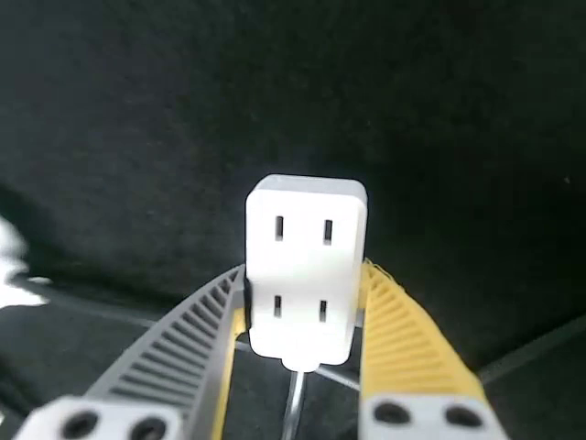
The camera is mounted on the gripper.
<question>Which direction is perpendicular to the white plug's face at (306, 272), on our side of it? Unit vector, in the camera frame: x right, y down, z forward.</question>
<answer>x=-0.16, y=0.31, z=-0.94</answer>
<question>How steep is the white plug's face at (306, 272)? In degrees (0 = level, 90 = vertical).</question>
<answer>6 degrees</answer>
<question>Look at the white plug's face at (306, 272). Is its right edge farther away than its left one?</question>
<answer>no</answer>
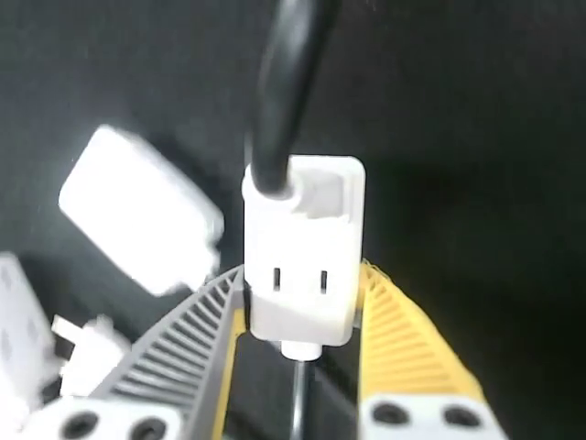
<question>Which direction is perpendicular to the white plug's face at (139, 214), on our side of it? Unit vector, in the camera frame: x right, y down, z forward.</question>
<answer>x=-0.17, y=0.05, z=-0.98</answer>
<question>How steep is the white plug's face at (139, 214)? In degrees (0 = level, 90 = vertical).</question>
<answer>1 degree</answer>
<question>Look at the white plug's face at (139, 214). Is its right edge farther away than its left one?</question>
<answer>no</answer>
